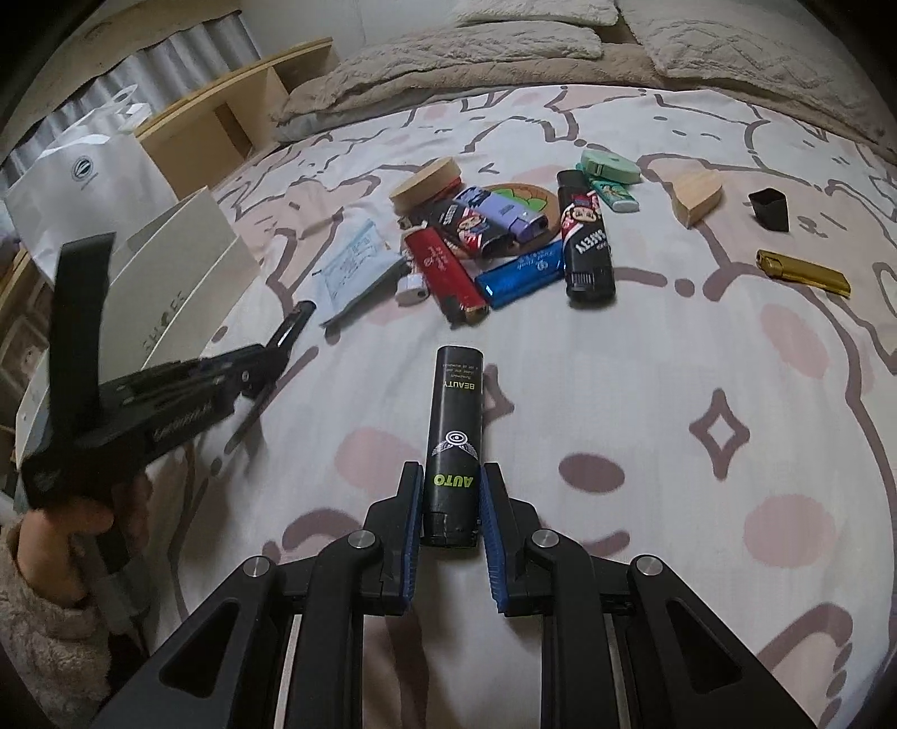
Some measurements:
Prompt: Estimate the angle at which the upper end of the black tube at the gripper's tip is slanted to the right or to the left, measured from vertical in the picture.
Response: right by 3°

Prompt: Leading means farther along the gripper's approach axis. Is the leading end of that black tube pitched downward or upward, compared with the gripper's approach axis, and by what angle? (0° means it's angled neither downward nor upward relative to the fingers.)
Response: up by 44°

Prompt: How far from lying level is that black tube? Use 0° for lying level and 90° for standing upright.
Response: 2°

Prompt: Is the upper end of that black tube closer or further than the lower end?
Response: further

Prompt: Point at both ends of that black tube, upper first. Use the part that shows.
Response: <459, 346> and <448, 547>

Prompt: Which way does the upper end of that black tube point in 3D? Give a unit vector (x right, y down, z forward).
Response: (0.06, -0.82, 0.57)

